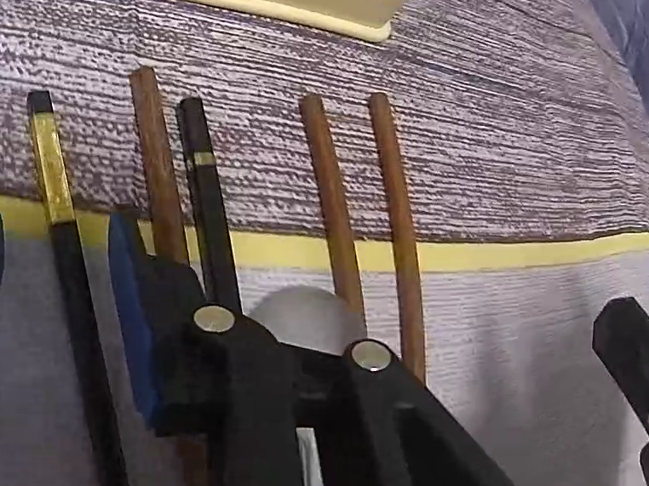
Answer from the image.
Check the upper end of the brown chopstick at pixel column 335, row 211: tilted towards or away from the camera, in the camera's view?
Away from the camera
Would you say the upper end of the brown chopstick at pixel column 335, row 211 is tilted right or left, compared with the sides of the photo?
Left
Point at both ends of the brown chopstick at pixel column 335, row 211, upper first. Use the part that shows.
column 308, row 94 and column 352, row 330
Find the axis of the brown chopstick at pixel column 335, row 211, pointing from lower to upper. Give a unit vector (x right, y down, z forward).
x=-0.19, y=-0.95, z=0.26
